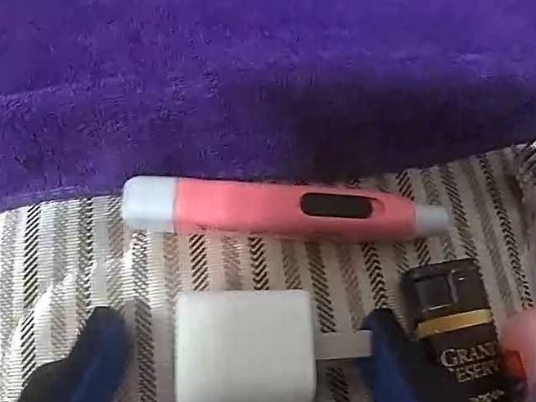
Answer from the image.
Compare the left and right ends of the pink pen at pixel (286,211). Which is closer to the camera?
the left end
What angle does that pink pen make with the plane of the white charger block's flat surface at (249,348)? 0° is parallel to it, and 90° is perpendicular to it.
3 degrees
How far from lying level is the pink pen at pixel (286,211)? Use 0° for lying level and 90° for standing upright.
4 degrees
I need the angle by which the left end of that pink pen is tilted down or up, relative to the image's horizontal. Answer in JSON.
{"direction": "up", "degrees": 4}
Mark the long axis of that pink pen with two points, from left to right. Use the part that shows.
(122,199) and (449,222)
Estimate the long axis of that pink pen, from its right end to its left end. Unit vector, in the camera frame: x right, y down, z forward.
x=-0.99, y=-0.07, z=-0.14
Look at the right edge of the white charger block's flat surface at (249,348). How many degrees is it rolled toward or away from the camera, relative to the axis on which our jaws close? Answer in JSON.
{"direction": "away", "degrees": 2}
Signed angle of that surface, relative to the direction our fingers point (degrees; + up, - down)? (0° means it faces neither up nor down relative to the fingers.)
40
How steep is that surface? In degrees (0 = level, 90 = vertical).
3 degrees
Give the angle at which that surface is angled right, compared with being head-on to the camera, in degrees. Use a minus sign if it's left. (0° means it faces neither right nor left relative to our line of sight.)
4
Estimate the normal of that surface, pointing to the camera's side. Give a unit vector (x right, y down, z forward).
x=0.10, y=-0.39, z=-0.91
